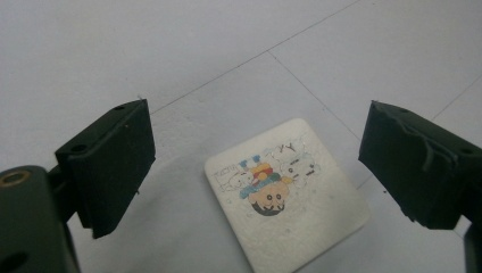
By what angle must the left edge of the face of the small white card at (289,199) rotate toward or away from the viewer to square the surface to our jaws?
turn it 3 degrees away from the viewer
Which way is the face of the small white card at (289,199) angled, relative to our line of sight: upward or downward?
up
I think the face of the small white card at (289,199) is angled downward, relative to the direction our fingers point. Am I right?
no
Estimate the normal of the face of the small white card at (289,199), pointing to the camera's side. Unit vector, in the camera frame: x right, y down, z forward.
(0.06, -0.44, -0.90)
